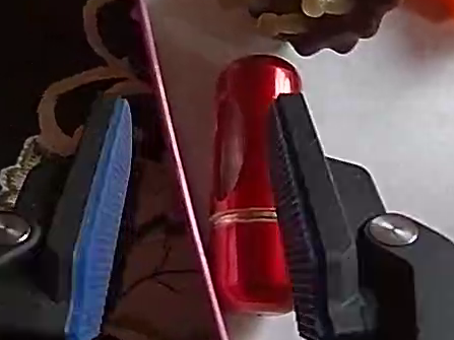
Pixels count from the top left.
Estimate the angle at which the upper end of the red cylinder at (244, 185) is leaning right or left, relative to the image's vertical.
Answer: 2° left
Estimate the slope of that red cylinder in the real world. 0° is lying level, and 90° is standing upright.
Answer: 2°
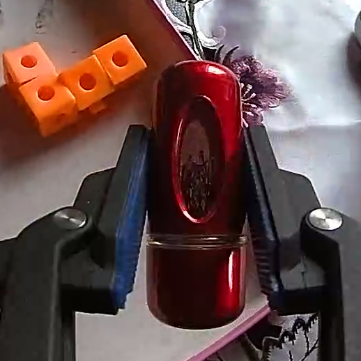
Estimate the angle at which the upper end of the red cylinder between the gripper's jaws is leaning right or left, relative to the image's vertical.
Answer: 2° right
